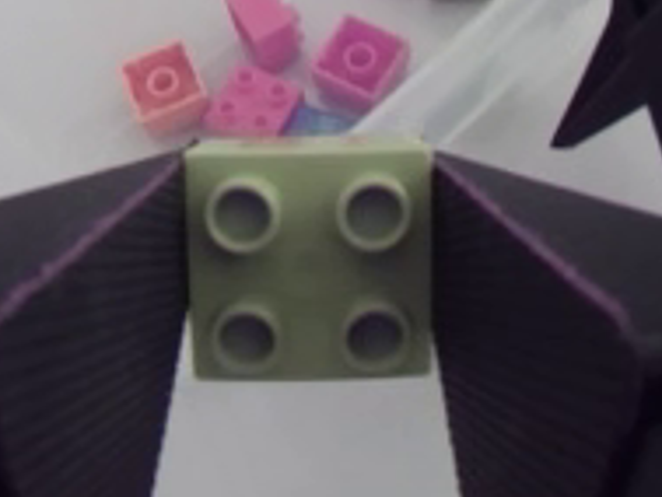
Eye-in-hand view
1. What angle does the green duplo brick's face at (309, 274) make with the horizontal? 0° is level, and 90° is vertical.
30°
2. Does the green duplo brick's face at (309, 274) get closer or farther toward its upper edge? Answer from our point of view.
closer
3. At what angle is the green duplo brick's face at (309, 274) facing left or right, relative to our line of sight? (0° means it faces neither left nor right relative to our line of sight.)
0°
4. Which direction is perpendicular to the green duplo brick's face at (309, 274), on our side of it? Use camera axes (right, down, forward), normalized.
[0.03, 0.25, -0.97]
